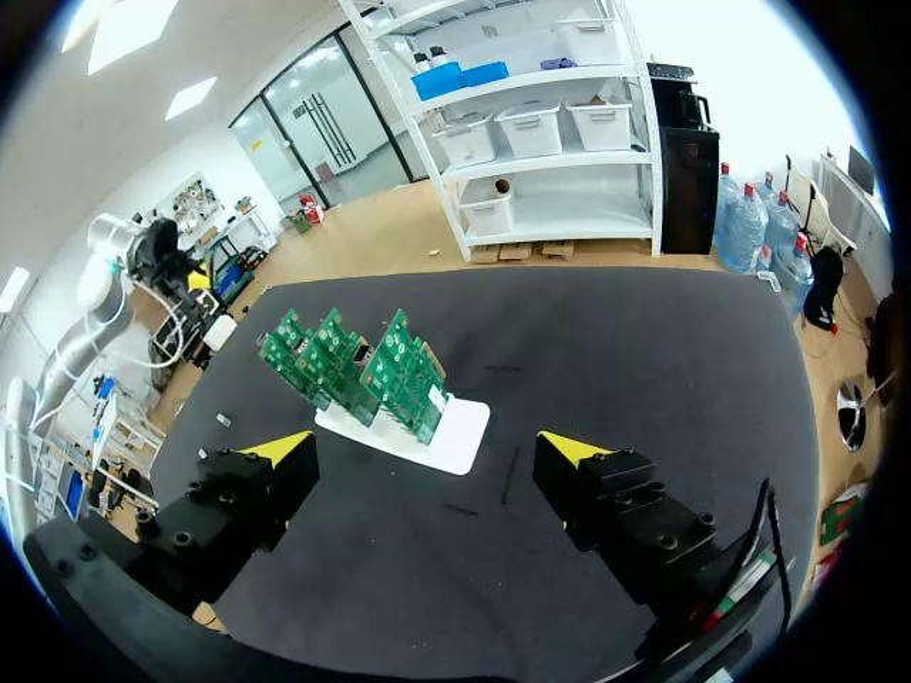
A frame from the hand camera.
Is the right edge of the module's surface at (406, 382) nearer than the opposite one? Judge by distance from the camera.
no
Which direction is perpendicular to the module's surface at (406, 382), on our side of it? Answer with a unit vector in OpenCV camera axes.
(0.90, 0.09, -0.44)
